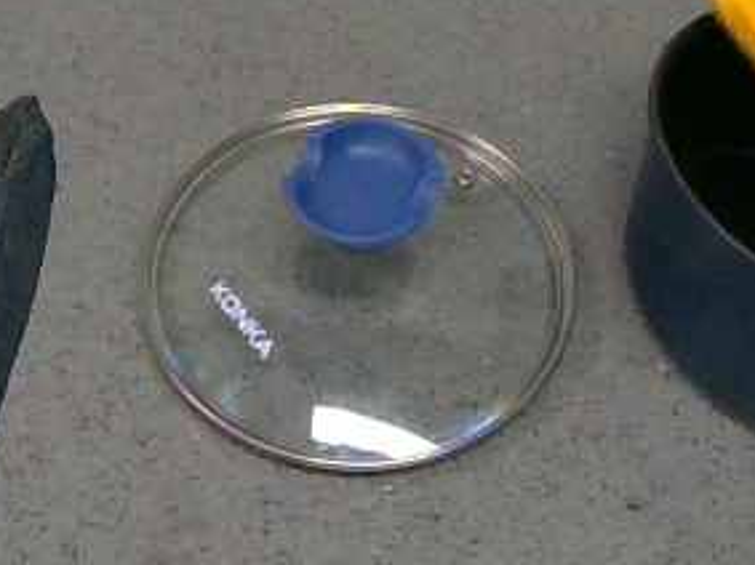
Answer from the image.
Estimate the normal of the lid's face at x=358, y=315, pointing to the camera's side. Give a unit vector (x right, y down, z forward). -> (0.06, -0.62, -0.78)
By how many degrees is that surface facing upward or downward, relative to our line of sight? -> Upward by 37°.
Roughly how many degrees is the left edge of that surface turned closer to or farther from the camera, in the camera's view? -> Closer to the camera by 3°.
